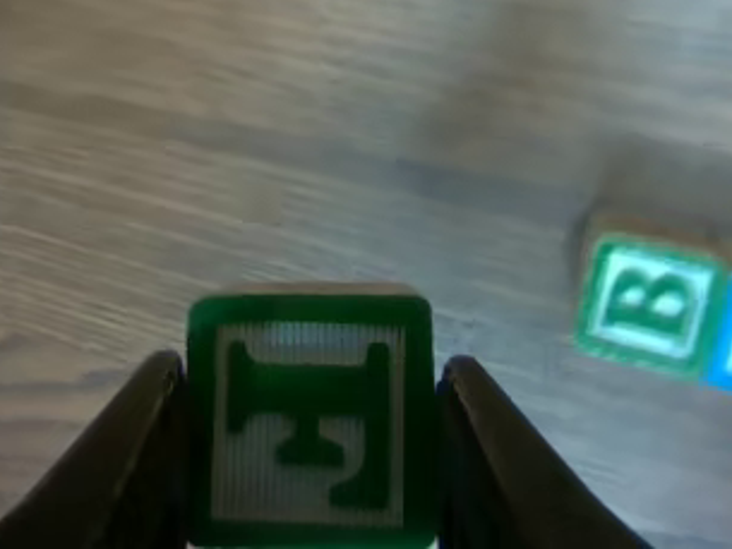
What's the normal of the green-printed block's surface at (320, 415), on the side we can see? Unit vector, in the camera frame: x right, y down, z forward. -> [0.04, 0.01, -1.00]
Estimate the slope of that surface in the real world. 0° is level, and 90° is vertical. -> 24 deg
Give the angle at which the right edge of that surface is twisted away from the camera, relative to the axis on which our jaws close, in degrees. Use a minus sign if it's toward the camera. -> -2
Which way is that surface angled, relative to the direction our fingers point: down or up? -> up
